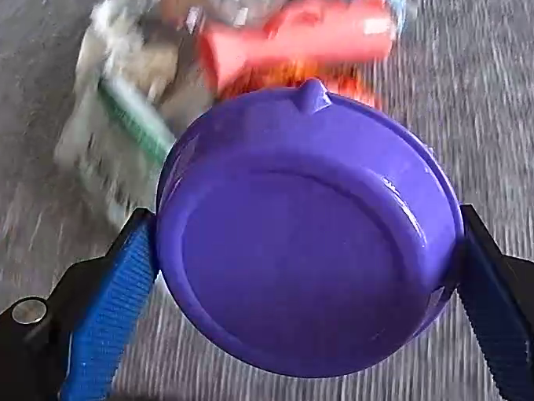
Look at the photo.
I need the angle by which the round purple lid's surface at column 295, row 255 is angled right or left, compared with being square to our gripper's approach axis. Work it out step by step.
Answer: Normal (right, down, forward): x=-0.17, y=0.34, z=-0.92
Fingers: x=0.06, y=-0.46, z=0.89
Result: Left by 6°.
